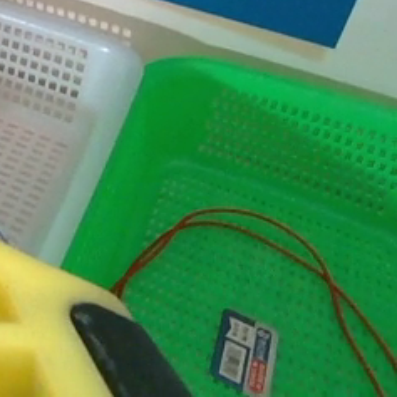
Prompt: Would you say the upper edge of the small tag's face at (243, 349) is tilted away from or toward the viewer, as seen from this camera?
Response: away from the viewer

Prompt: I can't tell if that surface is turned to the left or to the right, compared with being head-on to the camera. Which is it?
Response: to the right

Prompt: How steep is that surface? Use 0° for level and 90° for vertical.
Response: 1°

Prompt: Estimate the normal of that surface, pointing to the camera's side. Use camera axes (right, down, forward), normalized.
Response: x=0.23, y=-0.61, z=-0.76

